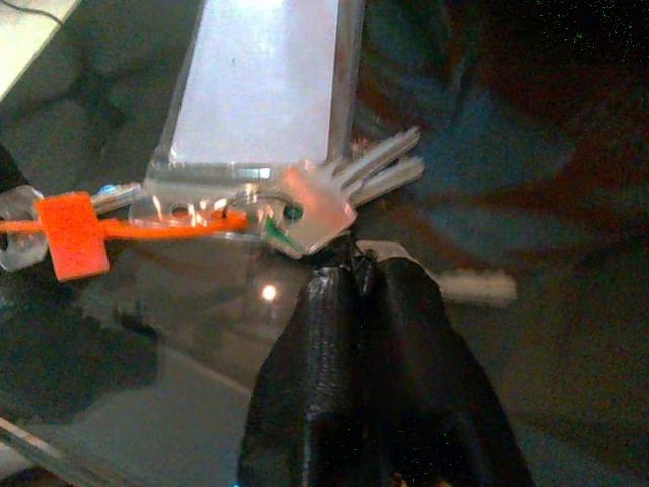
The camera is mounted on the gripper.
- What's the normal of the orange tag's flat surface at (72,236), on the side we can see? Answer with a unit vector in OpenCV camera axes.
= x=0.24, y=0.04, z=-0.97
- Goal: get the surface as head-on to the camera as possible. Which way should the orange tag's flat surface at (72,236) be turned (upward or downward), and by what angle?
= Turn it upward by 2 deg.
